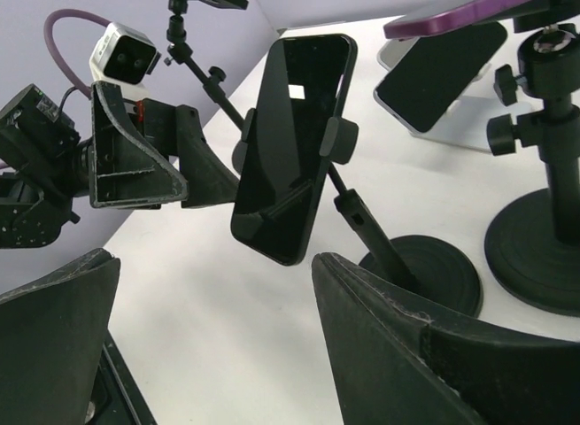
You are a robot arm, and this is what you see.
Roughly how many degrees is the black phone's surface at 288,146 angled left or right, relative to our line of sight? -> Left by 38 degrees.
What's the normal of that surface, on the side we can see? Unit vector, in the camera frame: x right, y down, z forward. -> [-0.60, -0.02, -0.80]
